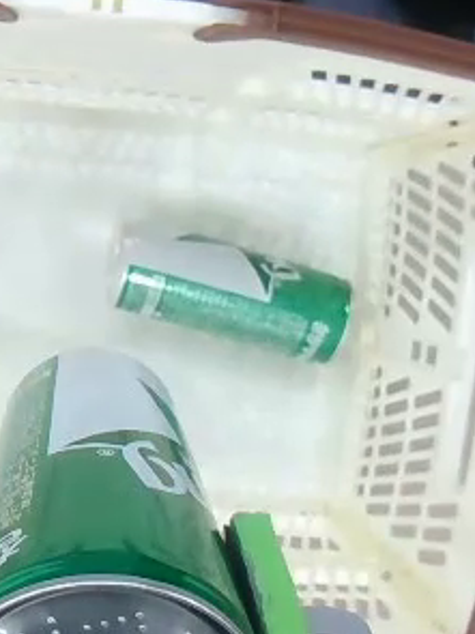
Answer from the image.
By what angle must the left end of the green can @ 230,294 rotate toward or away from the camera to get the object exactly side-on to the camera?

Turn it away from the camera by 12°

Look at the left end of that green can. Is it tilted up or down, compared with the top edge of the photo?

Up

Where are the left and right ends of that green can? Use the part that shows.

114,265 and 347,325

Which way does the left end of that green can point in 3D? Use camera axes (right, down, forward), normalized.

(-0.95, -0.24, -0.22)

